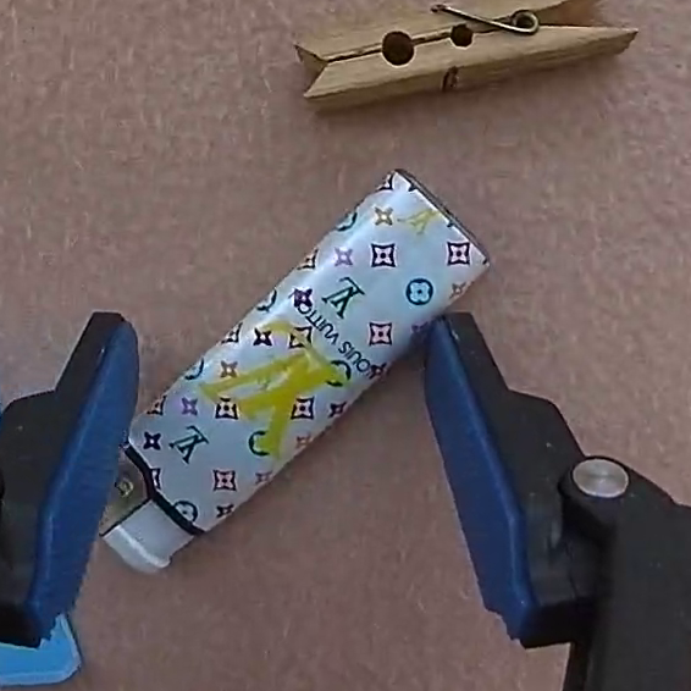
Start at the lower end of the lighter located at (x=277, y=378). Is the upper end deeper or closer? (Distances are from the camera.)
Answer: Closer.
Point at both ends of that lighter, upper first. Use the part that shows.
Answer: (x=440, y=203) and (x=106, y=543)
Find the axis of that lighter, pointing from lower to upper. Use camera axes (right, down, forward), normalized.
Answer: [0.68, -0.72, -0.08]
